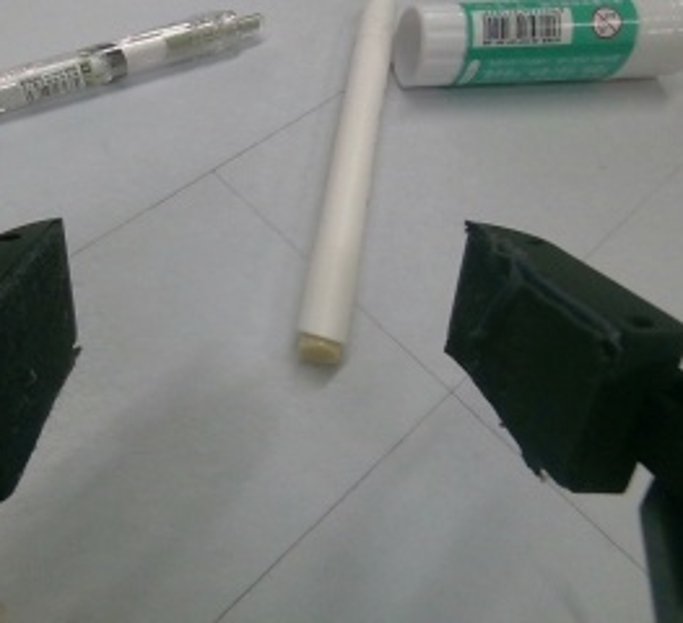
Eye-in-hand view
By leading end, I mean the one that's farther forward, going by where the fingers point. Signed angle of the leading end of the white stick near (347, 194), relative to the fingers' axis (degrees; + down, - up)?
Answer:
-43
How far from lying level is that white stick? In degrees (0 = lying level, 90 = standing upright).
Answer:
0°.
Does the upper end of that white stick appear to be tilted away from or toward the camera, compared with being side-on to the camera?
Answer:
Away.
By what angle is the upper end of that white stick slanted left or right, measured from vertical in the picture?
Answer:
10° right.
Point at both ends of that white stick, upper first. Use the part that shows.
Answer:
(381, 0) and (317, 363)
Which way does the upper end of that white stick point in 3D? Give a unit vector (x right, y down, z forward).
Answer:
(0.13, -0.84, 0.52)
